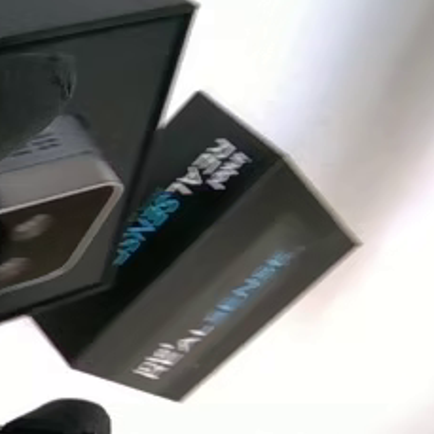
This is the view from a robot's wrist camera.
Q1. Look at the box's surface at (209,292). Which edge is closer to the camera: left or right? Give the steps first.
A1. Normal (right, down, forward): (0.63, 0.61, -0.49)
Result: The left edge

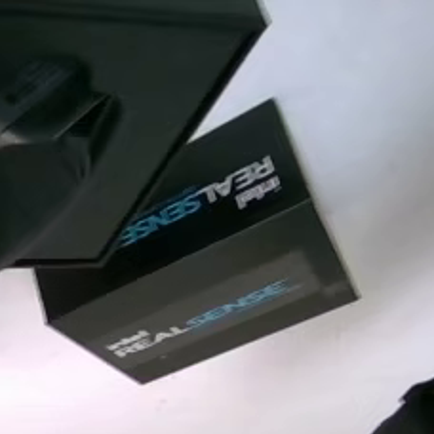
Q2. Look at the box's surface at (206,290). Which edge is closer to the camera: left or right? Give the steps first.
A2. Normal (right, down, forward): (0.30, 0.80, -0.52)
Result: The left edge

